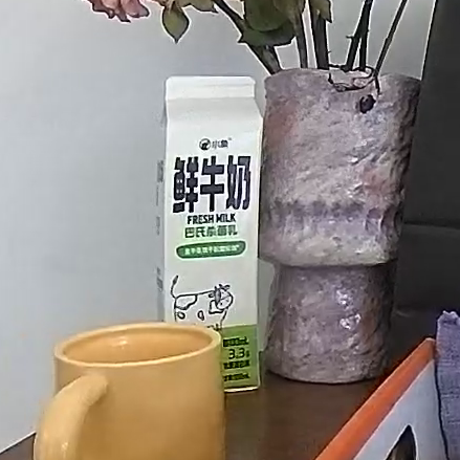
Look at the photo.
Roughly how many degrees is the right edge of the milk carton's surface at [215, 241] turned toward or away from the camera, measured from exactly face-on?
9° away from the camera.
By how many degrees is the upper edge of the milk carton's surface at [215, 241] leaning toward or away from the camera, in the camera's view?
5° toward the camera.
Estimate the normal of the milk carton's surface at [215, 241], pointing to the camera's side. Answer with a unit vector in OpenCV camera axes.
[0.17, 0.07, -0.98]
